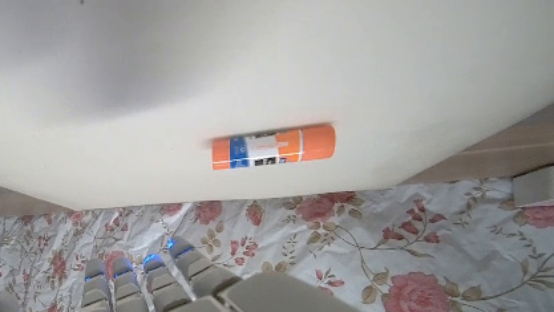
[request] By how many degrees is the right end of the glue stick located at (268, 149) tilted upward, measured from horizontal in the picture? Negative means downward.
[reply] 7
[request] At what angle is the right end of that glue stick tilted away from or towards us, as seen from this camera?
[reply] away from us by 5 degrees
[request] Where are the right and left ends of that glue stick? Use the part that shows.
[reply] (334, 141) and (212, 156)
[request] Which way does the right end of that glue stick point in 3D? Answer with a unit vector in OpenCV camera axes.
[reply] (0.99, -0.06, 0.11)
